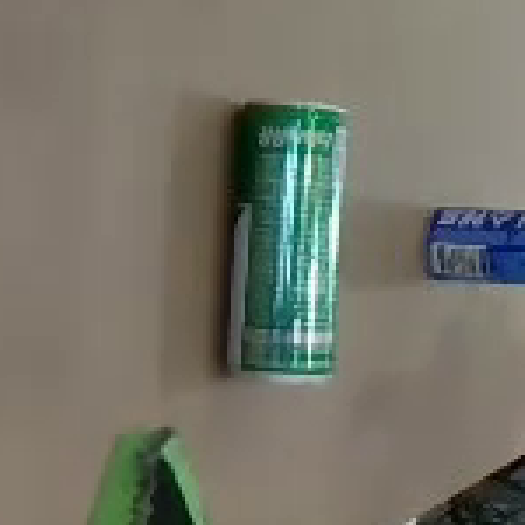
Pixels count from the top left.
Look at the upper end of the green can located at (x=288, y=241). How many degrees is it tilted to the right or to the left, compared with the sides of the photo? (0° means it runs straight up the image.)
to the right by 3 degrees
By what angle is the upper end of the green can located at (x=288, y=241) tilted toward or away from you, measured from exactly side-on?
toward me by 2 degrees
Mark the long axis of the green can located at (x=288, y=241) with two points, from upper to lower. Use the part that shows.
(x=297, y=104) and (x=281, y=377)
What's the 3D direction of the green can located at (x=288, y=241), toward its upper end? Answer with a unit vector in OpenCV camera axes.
x=0.06, y=-1.00, z=-0.05
